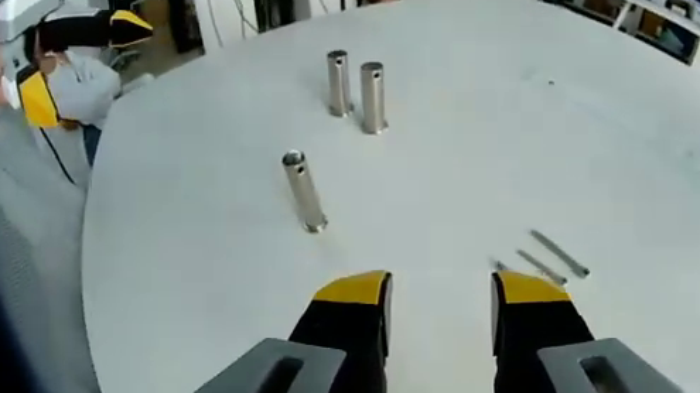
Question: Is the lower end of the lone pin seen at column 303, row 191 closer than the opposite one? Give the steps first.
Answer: Ends: lower column 318, row 232; upper column 290, row 150
Axis, upper to lower (right, down, forward): [0.11, 0.63, 0.77]
Result: no

